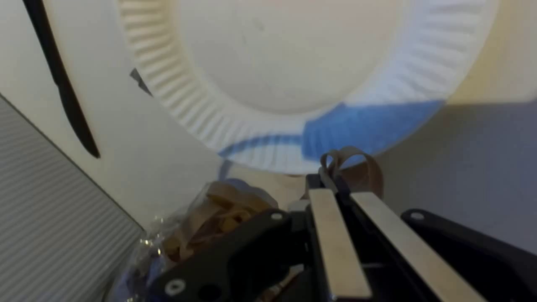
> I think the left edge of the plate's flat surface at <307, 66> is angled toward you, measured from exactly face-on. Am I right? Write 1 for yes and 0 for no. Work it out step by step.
Normal (right, down, forward): x=-0.32, y=0.38, z=-0.87
Result: 0
